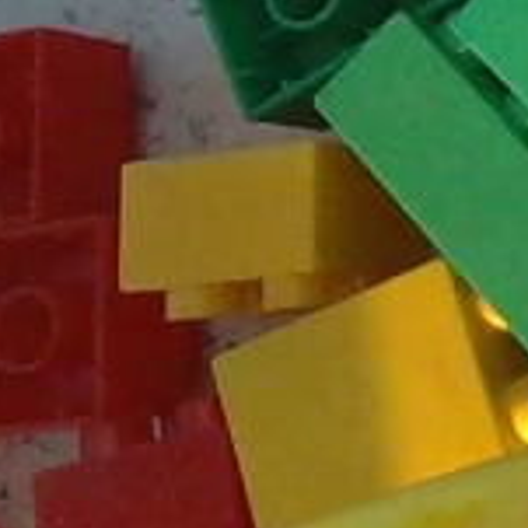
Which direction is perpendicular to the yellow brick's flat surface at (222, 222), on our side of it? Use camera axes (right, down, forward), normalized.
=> x=-0.60, y=-0.01, z=-0.80
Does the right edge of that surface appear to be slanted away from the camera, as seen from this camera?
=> No
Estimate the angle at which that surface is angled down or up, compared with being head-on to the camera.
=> Up by 3°
